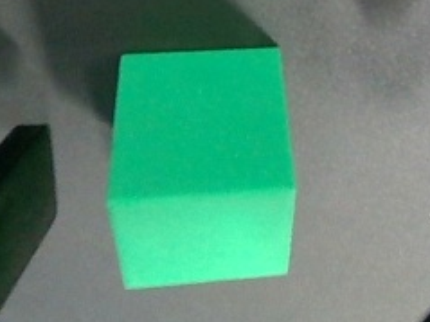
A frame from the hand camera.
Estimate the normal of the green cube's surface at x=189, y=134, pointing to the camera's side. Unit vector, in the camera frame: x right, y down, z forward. x=-0.02, y=-0.49, z=-0.87
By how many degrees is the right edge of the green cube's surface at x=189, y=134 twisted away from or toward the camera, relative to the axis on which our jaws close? Away by 5 degrees.
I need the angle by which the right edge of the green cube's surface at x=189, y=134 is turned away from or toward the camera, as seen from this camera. Toward by 3 degrees.
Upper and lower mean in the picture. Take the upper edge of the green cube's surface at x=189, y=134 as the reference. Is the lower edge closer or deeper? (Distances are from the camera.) Closer.
